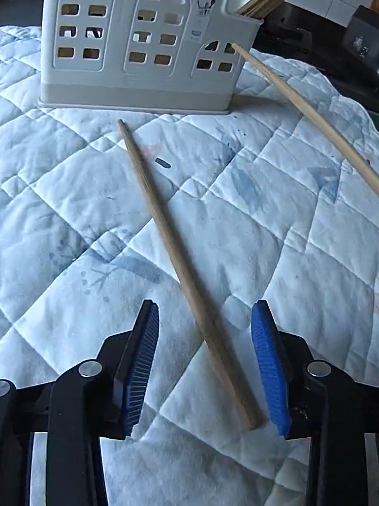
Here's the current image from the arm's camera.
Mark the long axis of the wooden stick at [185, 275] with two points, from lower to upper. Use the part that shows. [258, 427] and [120, 120]
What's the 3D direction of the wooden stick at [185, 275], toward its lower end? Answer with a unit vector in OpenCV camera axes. [0.37, 0.79, -0.49]
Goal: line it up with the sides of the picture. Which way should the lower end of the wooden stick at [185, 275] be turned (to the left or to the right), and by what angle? turn it 24° to the left
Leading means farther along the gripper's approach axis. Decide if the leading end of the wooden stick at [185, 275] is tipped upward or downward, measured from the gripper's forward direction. upward
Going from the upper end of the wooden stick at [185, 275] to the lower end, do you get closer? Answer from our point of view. yes
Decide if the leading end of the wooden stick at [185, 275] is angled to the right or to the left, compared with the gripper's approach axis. to the left
